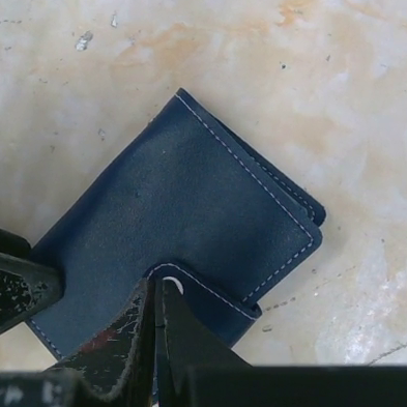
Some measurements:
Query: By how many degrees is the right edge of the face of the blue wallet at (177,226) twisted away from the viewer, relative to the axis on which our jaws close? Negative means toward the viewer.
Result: -13
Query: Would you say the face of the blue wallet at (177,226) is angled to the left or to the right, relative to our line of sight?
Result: Left
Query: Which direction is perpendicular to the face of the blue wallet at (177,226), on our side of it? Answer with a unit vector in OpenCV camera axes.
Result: x=-0.14, y=-0.04, z=-0.99
